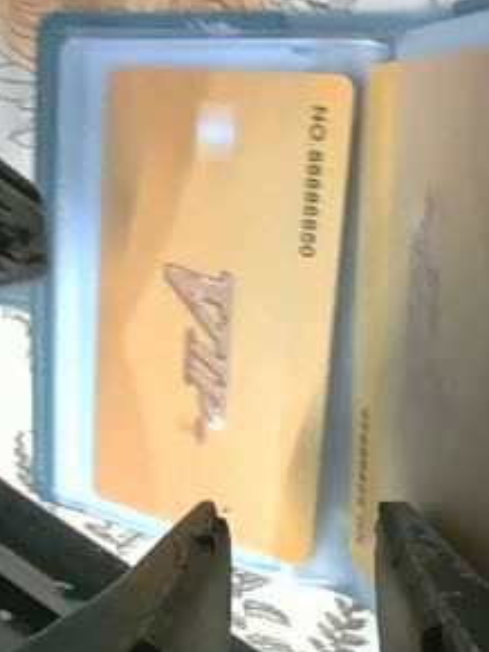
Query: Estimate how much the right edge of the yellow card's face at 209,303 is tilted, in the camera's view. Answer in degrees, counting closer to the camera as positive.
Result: 41
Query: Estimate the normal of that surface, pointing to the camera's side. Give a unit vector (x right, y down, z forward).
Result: [-0.63, 0.08, -0.78]
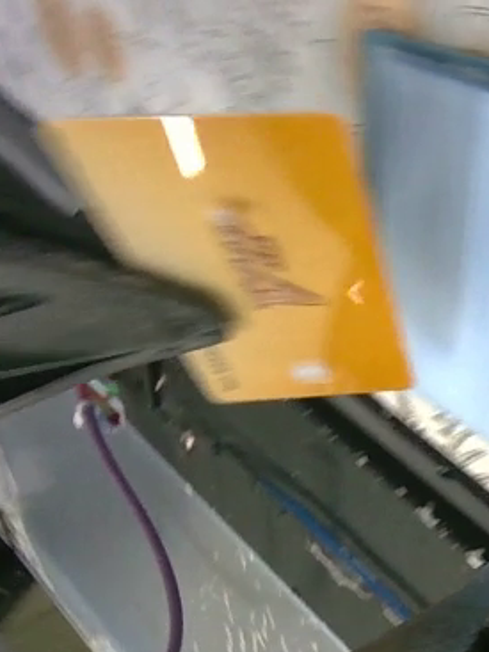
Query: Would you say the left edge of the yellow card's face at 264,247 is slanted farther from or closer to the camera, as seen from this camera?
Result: farther from the camera
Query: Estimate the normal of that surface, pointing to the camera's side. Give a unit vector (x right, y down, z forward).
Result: [-0.13, 0.69, -0.71]
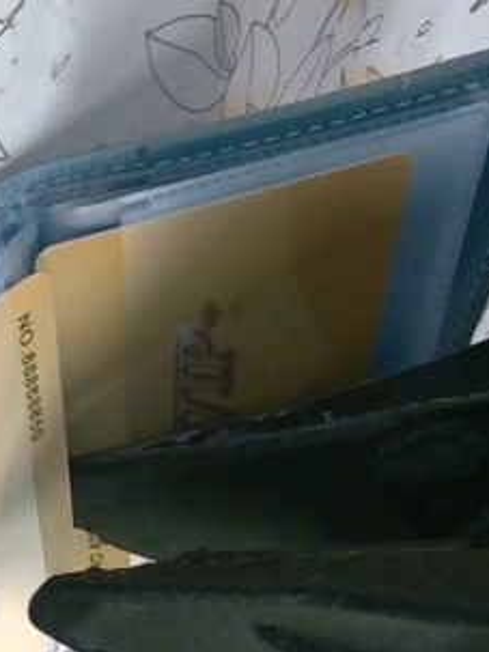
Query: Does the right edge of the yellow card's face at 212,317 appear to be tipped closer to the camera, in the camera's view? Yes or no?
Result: no
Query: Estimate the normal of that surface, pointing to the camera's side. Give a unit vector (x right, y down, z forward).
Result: [0.51, 0.50, -0.69]
